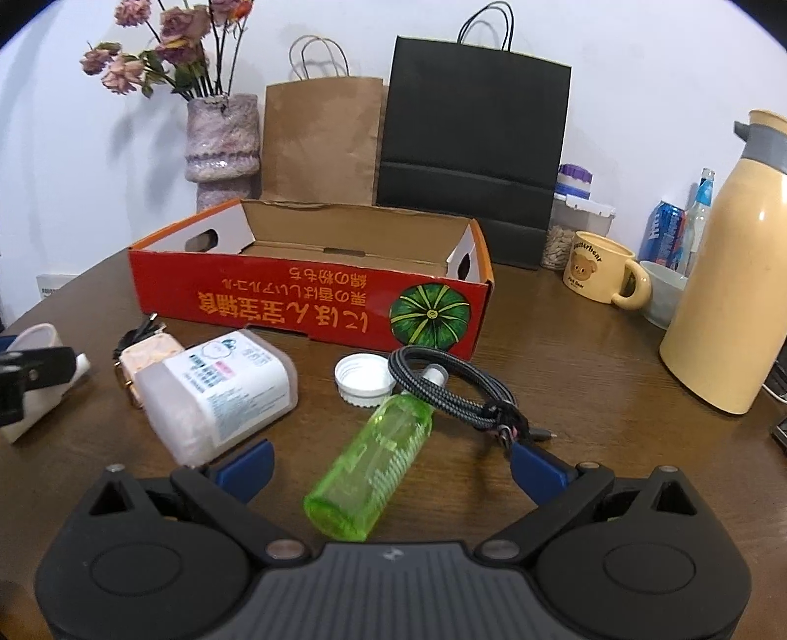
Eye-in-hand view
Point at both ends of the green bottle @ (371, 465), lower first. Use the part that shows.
(324, 533) and (417, 397)
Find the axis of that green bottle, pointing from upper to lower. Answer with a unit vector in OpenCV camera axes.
x=-0.42, y=0.41, z=-0.81
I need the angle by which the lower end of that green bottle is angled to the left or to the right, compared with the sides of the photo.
34° to the left
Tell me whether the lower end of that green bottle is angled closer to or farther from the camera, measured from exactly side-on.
closer to the camera
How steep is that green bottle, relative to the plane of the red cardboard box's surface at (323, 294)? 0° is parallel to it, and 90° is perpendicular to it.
73°
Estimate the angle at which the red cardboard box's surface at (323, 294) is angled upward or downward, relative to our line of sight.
28° downward
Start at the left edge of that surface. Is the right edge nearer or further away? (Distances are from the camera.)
nearer
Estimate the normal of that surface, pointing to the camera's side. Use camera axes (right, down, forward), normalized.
x=-0.15, y=0.50, z=-0.85
